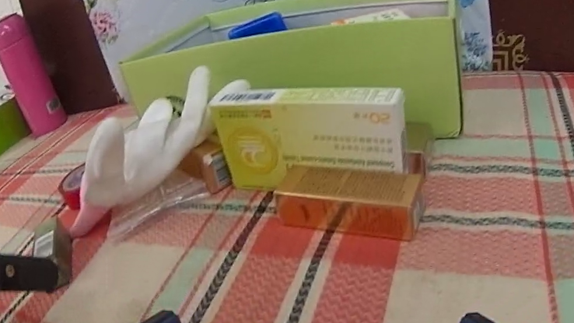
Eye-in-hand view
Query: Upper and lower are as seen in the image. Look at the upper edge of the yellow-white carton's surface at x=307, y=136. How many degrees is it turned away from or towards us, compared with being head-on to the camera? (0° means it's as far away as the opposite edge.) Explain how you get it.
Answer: Normal (right, down, forward): x=-0.41, y=0.52, z=-0.75
Result: 31° towards us
